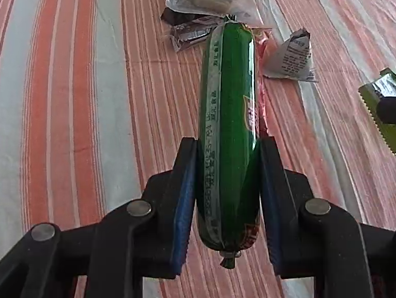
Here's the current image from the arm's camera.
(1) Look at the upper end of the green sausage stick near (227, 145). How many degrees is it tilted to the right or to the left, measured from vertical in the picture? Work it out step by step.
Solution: Ends: upper (230, 20); lower (224, 268)
Result: Right by 1°.
